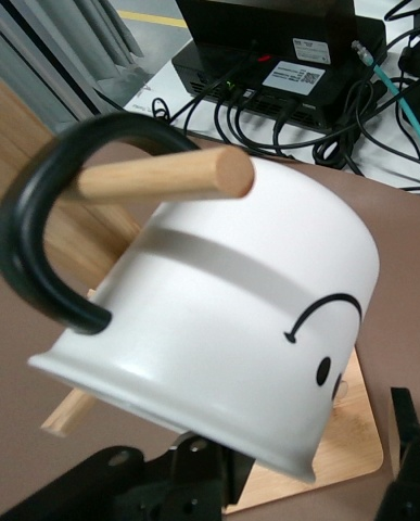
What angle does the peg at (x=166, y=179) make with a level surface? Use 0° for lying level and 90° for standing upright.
20 degrees.
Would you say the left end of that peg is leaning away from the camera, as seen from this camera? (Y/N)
Y
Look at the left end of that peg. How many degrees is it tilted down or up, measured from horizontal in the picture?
Down by 6 degrees.
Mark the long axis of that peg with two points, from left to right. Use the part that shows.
(x=62, y=190) and (x=255, y=169)
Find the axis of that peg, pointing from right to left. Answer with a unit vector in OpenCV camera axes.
x=-0.62, y=-0.04, z=0.78
